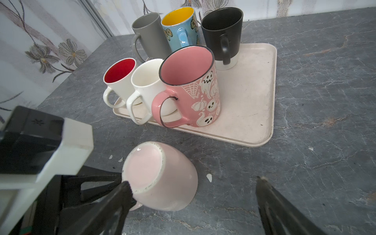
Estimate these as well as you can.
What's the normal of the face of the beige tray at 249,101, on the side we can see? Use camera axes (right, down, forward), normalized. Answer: [-0.29, -0.53, -0.80]
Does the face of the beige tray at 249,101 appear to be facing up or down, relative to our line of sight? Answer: up
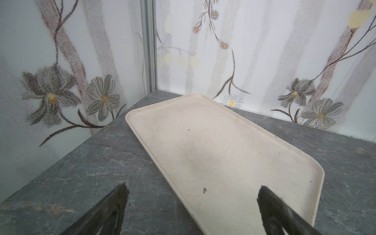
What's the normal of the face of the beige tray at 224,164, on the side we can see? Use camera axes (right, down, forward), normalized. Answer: [0.08, -0.82, -0.56]
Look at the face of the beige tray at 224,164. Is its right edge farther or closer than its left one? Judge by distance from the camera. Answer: farther
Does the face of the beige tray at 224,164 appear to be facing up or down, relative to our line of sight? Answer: up
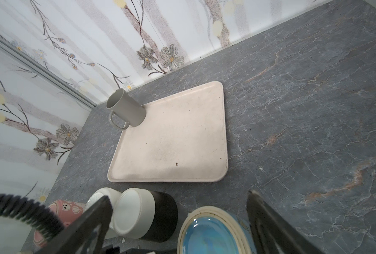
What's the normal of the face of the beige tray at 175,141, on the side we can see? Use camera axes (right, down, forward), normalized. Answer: [-0.45, -0.49, -0.75]
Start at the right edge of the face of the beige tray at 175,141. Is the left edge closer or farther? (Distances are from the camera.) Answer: farther
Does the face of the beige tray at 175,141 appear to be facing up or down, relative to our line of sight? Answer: up
